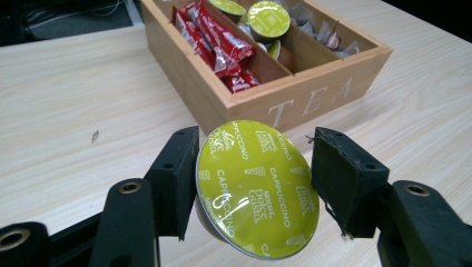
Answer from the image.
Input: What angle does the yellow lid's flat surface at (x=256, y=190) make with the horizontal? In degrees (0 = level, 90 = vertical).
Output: 12 deg
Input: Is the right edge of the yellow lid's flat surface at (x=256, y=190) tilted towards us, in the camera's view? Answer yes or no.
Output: no
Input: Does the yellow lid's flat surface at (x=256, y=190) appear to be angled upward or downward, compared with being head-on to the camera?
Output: up
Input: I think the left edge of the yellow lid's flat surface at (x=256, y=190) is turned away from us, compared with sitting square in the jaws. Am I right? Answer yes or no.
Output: no
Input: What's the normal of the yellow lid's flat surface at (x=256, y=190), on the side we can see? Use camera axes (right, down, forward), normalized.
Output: (0.28, -0.55, -0.79)
